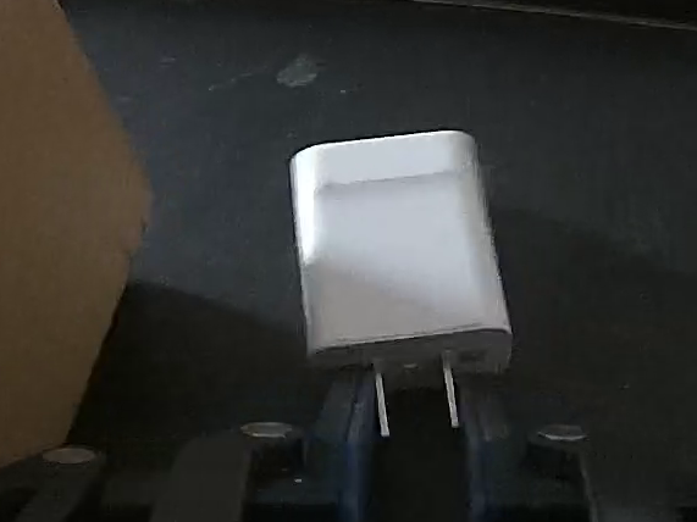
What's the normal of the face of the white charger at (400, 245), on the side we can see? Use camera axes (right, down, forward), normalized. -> [-0.16, -0.53, -0.83]
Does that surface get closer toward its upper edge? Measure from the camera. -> no
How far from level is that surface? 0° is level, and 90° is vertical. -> 6 degrees
